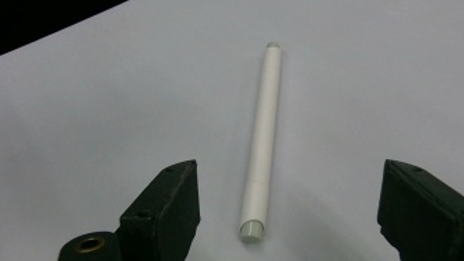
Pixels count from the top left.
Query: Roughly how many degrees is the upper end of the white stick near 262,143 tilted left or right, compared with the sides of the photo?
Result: right by 6°
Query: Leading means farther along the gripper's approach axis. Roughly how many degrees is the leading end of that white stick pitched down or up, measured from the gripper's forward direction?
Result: up by 39°
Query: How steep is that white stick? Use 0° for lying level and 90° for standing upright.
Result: 0°
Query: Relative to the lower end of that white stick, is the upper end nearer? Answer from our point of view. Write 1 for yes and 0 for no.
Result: 0
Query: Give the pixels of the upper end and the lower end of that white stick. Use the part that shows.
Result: 274,42 and 251,241
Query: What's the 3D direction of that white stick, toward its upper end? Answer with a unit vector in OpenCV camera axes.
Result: [0.15, -0.77, 0.62]
